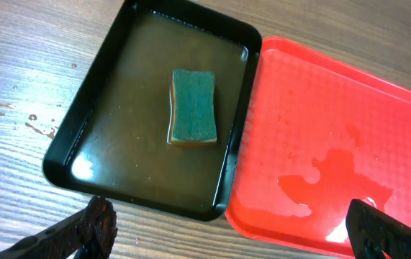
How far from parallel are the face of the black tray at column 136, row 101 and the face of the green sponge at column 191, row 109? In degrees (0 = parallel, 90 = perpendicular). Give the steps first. Normal (right, down, forward): [0.17, -0.29, -0.94]
Other normal: [0.16, -0.28, -0.95]
Result: 1 degree
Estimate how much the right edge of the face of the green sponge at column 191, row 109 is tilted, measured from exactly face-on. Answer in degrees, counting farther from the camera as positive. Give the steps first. Normal (right, down, forward): [0.16, -0.28, -0.95]
Result: 6
